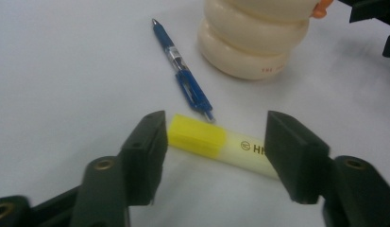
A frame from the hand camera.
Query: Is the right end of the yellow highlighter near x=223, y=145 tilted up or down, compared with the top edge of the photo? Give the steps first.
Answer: Ends: right x=281, y=166; left x=169, y=127
Result: down
